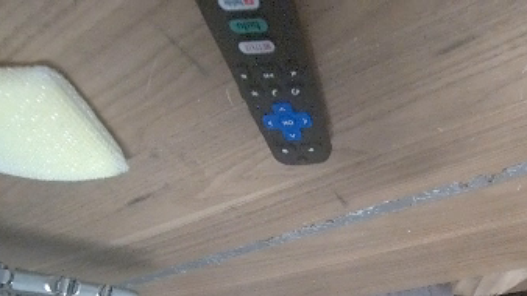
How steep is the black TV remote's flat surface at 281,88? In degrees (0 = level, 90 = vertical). 1 degree
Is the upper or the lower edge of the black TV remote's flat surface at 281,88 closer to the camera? The upper edge
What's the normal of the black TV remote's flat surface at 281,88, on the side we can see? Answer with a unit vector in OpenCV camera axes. (-0.10, 0.79, -0.60)
